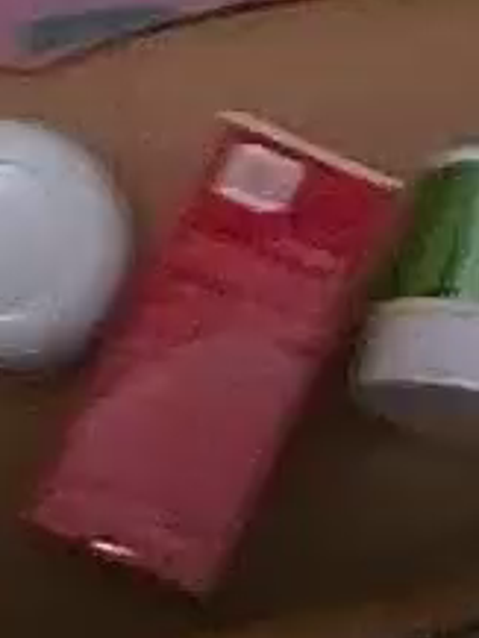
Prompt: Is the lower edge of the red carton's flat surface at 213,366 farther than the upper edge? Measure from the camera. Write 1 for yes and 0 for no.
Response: 0

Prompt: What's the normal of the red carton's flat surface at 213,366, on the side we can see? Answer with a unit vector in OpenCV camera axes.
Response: x=0.10, y=-0.25, z=-0.96

